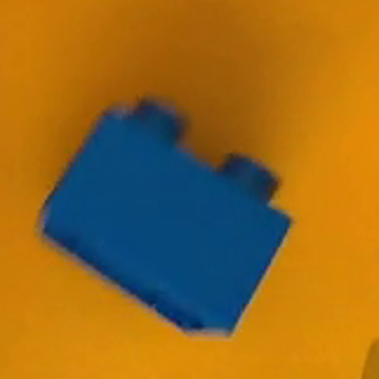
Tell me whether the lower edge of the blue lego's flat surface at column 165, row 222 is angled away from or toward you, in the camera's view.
Away
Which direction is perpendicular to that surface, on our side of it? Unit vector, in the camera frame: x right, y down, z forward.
(0.01, 0.13, -0.99)
